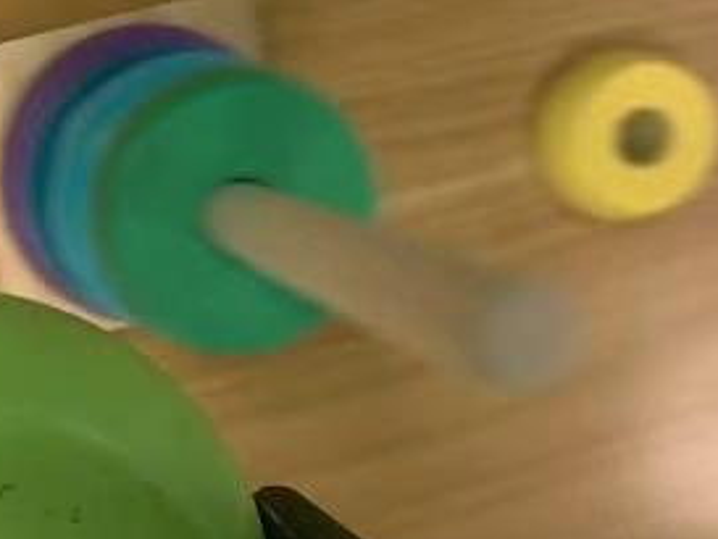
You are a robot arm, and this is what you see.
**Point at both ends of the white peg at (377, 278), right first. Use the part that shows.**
(567, 369) and (211, 199)

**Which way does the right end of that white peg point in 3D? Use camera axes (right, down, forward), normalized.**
[0.48, 0.24, -0.85]

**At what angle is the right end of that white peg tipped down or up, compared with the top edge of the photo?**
25° down.

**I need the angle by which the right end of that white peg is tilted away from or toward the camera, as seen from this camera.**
59° toward the camera.

